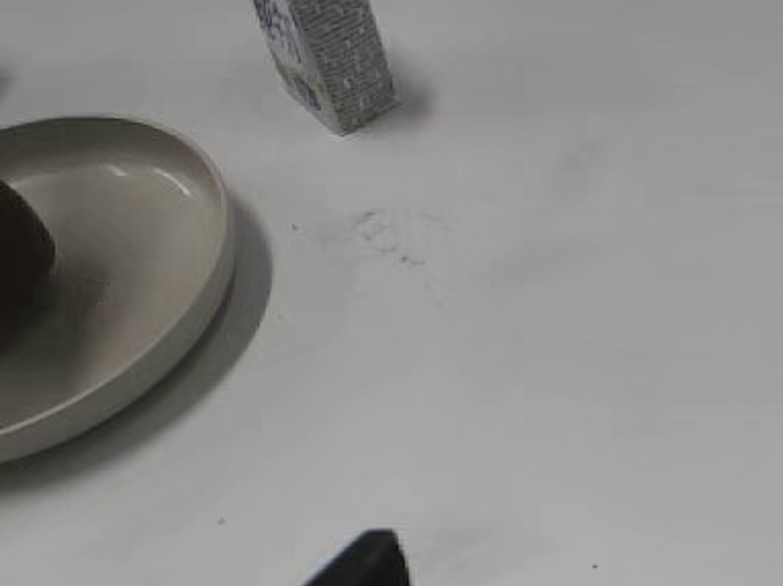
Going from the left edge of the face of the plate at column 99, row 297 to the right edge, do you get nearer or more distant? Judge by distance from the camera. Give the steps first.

Normal (right, down, forward): [-0.29, -0.65, -0.71]
Result: Nearer.

